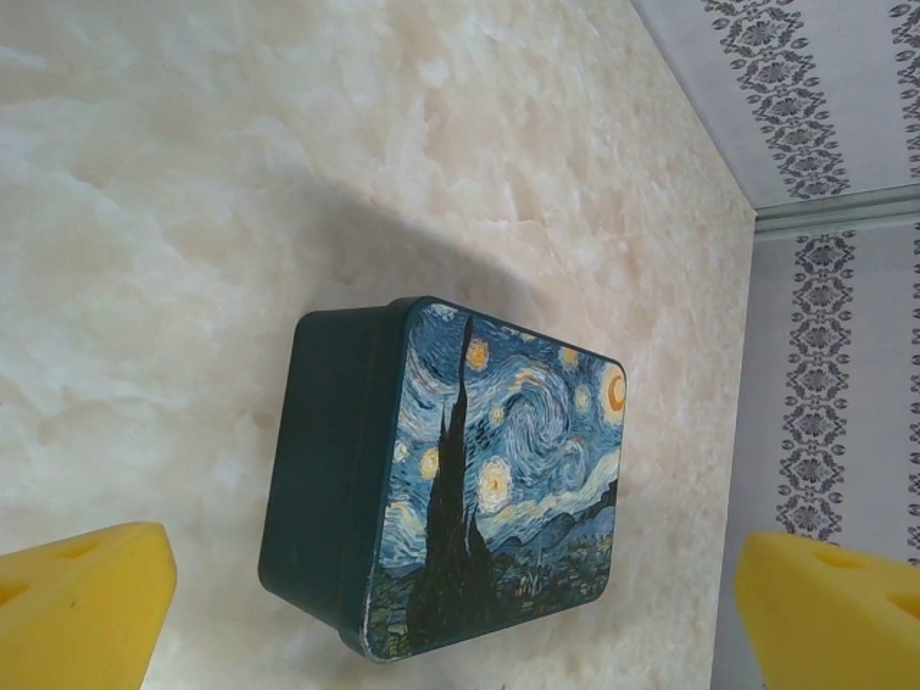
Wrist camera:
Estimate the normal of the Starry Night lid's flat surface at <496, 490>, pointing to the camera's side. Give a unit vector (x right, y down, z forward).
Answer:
(0.74, 0.00, -0.67)
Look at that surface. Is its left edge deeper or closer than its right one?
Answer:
Closer
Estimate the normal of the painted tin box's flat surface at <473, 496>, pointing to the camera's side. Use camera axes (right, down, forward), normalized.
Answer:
(0.74, 0.00, -0.67)
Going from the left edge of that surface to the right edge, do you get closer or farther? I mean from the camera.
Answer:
Farther
